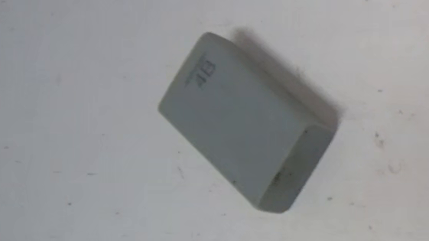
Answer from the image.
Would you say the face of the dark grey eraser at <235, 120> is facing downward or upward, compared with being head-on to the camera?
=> up
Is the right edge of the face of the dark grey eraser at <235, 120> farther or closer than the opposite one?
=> closer
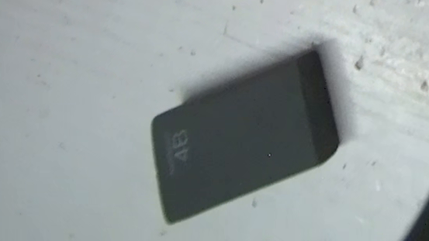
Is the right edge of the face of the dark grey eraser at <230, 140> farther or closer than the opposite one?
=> closer
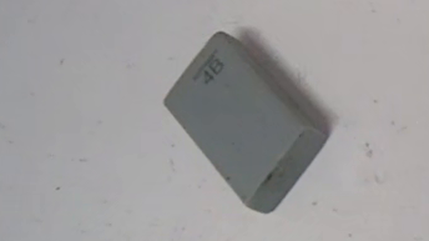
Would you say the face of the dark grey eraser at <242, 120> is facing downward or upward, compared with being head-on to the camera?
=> up
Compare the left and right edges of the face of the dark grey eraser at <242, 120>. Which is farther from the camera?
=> left
